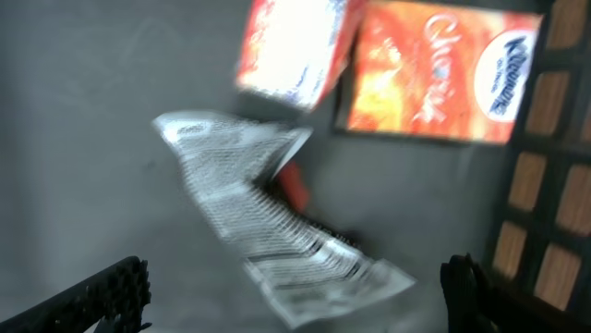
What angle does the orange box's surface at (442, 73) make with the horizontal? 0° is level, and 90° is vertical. 3 degrees
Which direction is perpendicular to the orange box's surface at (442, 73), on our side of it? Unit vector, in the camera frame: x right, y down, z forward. (0.07, 0.18, -0.98)
